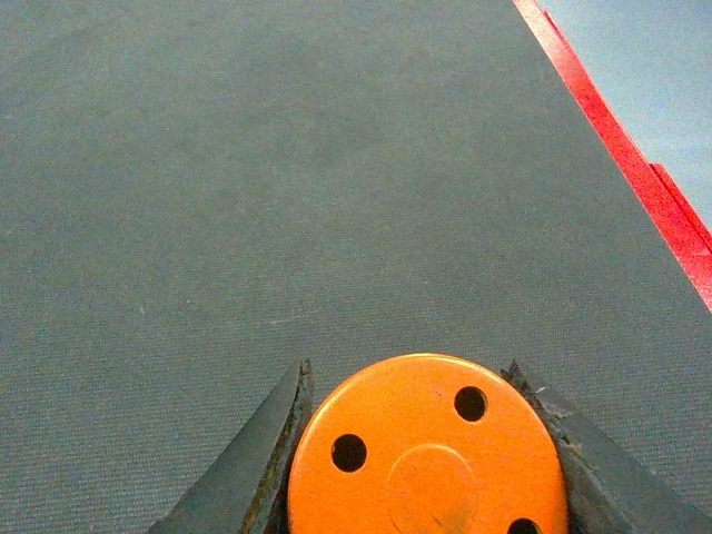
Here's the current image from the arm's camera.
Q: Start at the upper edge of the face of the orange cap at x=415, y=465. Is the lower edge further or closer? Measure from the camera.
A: Closer
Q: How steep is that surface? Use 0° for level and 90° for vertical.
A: 4 deg
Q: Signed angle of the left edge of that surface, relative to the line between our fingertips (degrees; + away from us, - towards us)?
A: 4
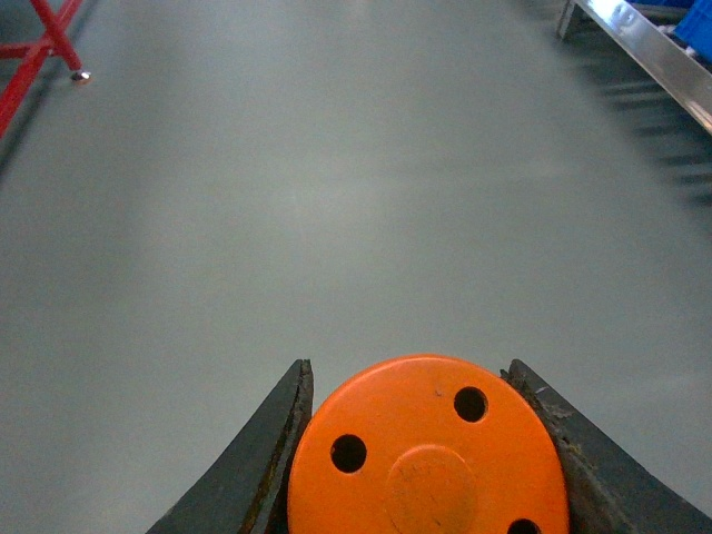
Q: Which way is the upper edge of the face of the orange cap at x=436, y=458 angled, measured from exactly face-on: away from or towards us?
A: Away from us
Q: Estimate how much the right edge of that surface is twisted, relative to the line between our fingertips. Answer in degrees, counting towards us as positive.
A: -2
